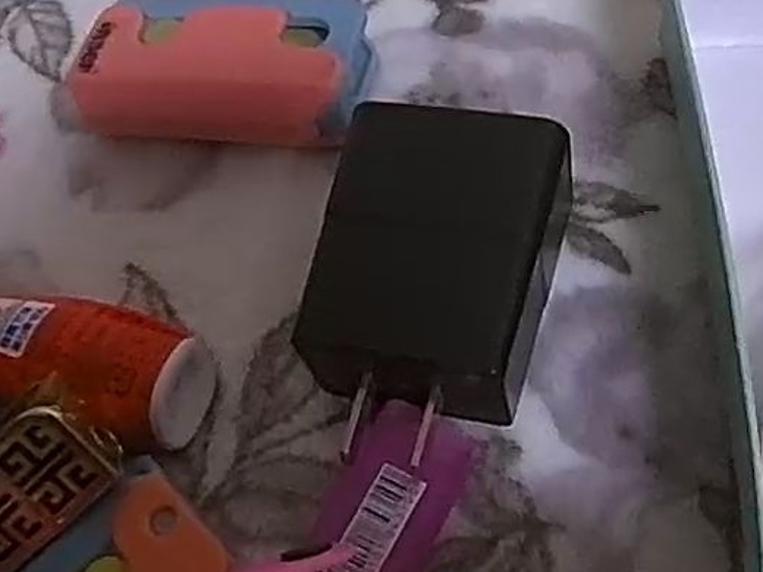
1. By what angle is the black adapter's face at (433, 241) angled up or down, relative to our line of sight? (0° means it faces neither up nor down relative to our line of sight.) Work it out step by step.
Normal (right, down, forward): [-0.21, -0.40, -0.89]
Result: Up by 27°
